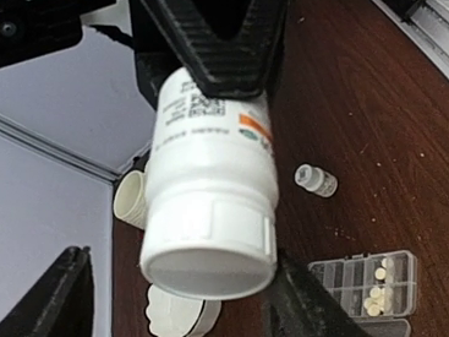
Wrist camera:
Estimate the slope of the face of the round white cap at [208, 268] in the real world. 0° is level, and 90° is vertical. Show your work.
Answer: Normal (right, down, forward): x=-0.03, y=0.72, z=-0.69
Up: x=-0.74, y=-0.33, z=-0.59
Result: 79 degrees
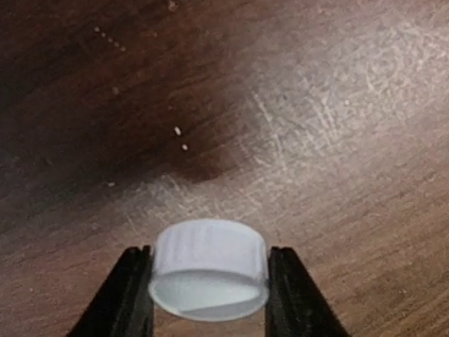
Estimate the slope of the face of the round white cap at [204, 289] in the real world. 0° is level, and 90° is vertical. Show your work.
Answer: Normal (right, down, forward): x=-0.04, y=0.64, z=-0.77
Up: x=0.12, y=0.44, z=-0.89
Result: 17 degrees
